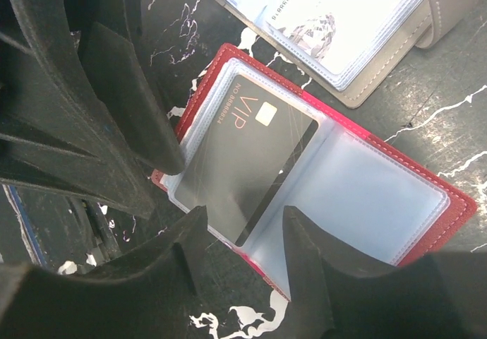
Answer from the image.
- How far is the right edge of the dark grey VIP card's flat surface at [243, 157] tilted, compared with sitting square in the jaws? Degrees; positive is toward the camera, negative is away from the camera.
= 23
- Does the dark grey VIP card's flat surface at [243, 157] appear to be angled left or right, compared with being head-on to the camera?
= Left.
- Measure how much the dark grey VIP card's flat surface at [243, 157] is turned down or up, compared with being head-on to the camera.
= Down by 4 degrees.
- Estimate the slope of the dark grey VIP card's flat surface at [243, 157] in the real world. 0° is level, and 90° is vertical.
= 3 degrees.
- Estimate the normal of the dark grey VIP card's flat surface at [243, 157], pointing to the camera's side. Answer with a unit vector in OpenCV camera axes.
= [-0.38, 0.10, -0.92]
